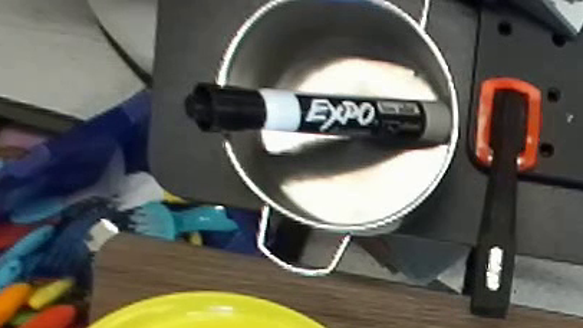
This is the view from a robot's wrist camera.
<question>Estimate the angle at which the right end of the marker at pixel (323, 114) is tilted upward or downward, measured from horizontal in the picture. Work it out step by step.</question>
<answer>Ends: right (451, 125); left (185, 103)
Result: Down by 5 degrees.</answer>
